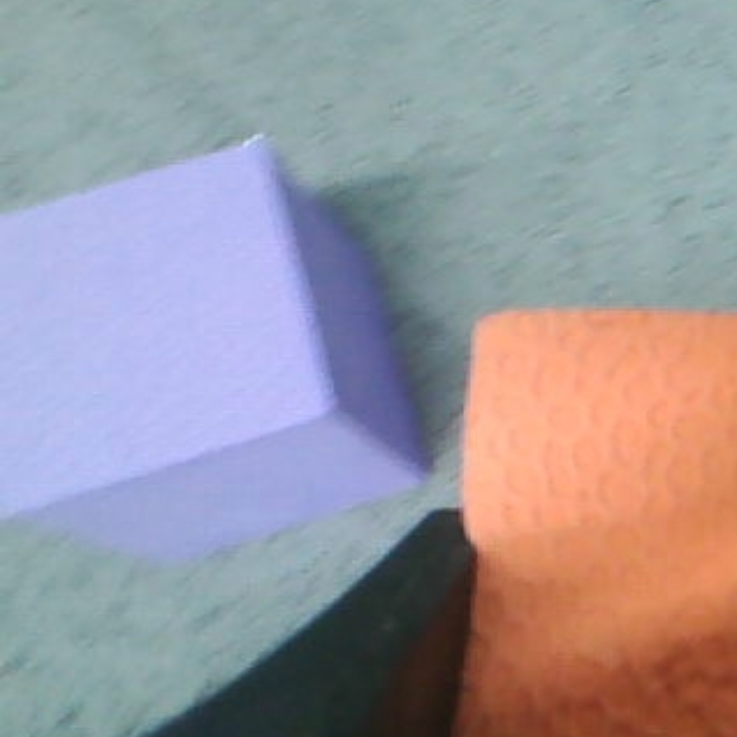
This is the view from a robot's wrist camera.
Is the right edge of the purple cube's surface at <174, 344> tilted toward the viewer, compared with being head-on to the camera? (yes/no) yes
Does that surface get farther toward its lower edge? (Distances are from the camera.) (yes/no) no
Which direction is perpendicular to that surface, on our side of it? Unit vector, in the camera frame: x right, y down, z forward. (-0.34, -0.31, -0.89)
